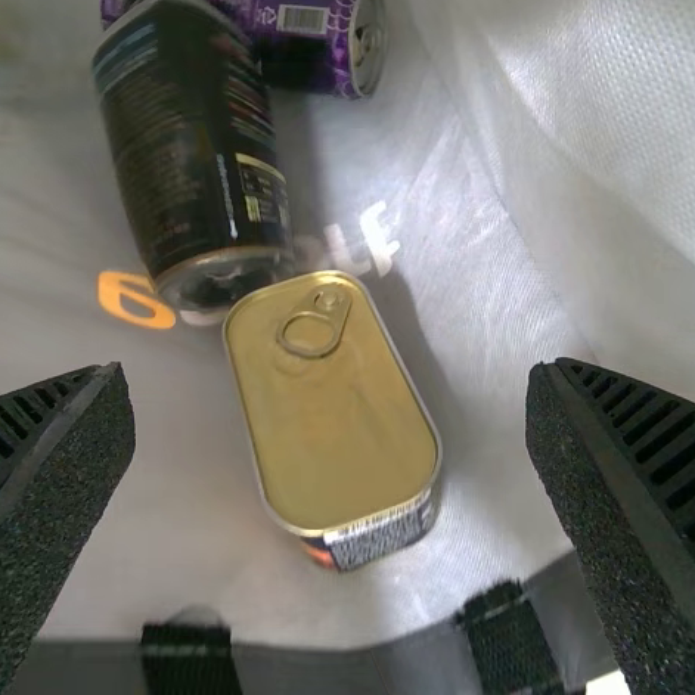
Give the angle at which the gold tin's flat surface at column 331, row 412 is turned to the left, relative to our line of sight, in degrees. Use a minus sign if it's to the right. 11
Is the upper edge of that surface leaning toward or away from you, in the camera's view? away from me
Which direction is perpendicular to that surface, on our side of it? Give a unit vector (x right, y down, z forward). x=-0.16, y=-0.48, z=-0.86
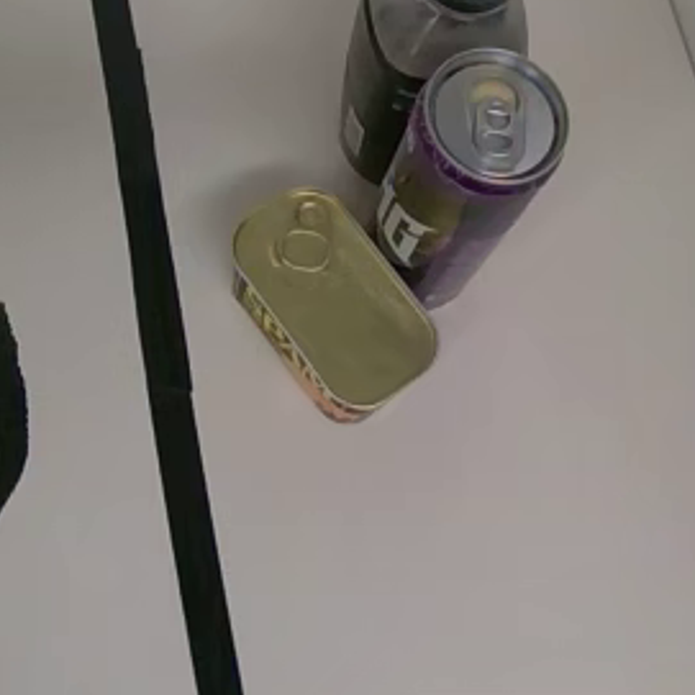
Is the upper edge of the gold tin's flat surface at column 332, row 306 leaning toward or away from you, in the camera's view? away from me
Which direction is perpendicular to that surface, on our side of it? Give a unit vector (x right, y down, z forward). x=0.09, y=-0.24, z=-0.97
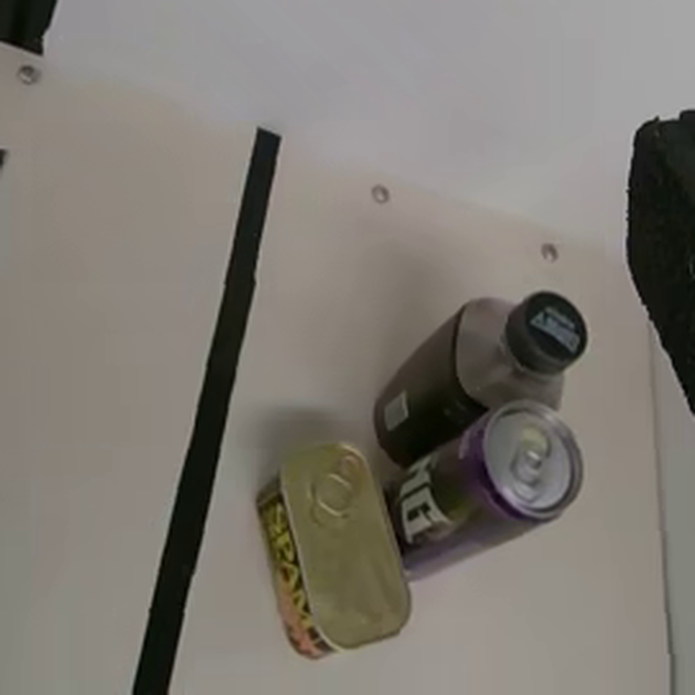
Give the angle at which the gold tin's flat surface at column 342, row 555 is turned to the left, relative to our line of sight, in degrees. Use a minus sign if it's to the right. -20
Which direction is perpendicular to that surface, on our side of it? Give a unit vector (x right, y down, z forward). x=0.34, y=-0.37, z=-0.86
